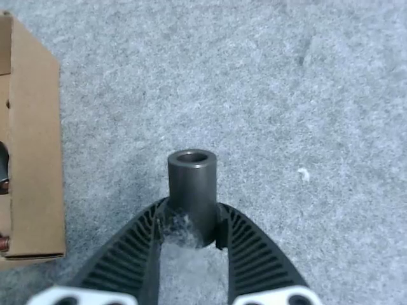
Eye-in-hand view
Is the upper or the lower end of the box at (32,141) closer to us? Lower
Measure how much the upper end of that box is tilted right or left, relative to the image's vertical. Left by 2 degrees
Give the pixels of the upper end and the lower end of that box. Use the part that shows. (29,15) and (36,263)
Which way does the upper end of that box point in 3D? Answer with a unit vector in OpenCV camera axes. x=-0.18, y=-0.95, z=0.26
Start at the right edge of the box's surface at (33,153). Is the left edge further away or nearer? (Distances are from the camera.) Nearer
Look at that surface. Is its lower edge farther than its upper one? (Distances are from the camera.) Nope
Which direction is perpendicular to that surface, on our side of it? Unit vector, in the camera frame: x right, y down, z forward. x=0.98, y=-0.19, z=-0.06
